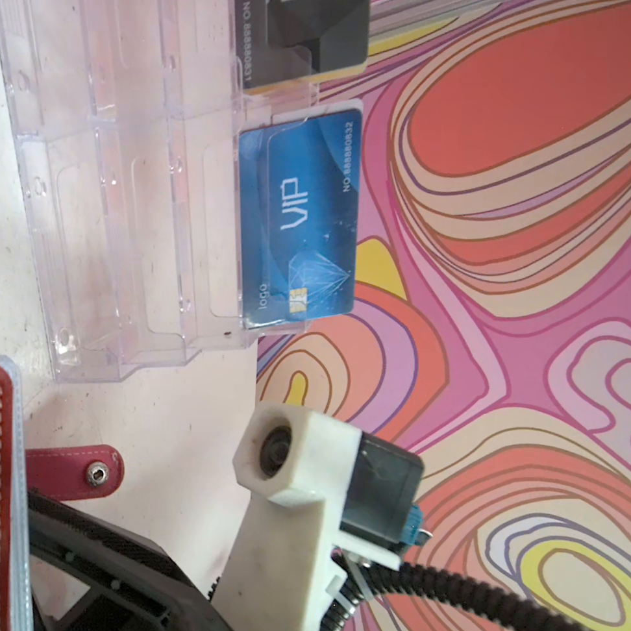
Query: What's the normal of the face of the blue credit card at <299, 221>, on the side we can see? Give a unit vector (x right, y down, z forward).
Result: [0.47, 0.19, -0.87]
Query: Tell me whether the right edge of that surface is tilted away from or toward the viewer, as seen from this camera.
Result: Away.
